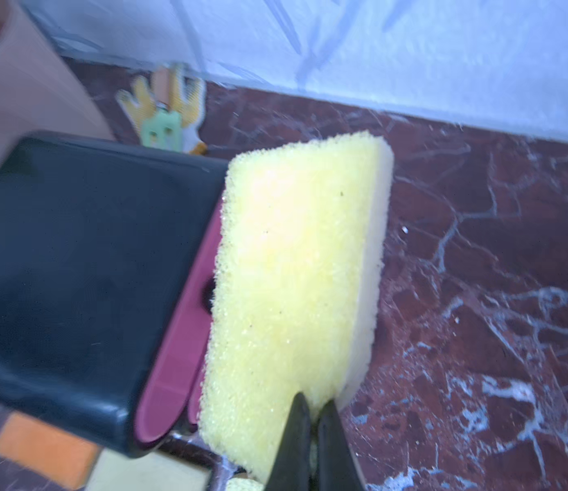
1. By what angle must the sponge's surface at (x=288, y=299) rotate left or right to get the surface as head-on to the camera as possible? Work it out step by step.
Normal (right, down, forward): [-0.62, -0.14, -0.78]
Result: Turn it 37° right
